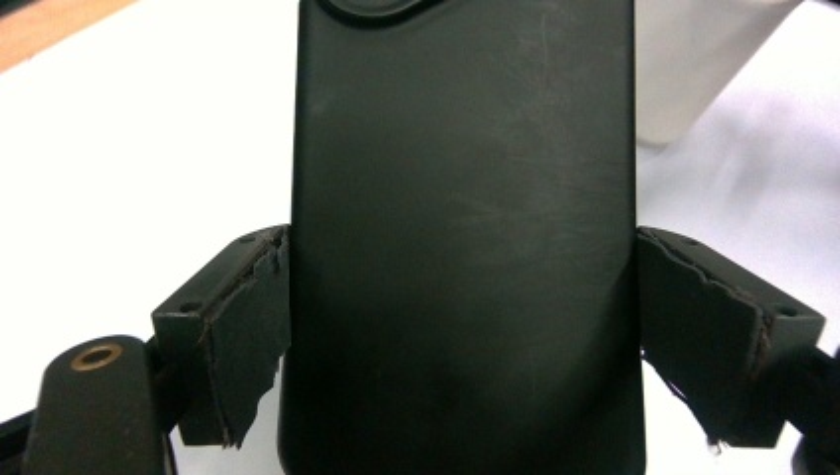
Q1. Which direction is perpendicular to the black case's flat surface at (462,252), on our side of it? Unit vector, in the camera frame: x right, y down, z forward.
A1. (-0.05, -0.05, -1.00)

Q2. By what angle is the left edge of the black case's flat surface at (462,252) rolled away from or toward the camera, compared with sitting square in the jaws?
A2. 3 degrees away from the camera

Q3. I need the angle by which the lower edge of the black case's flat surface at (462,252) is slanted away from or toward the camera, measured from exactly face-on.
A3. 1 degree toward the camera

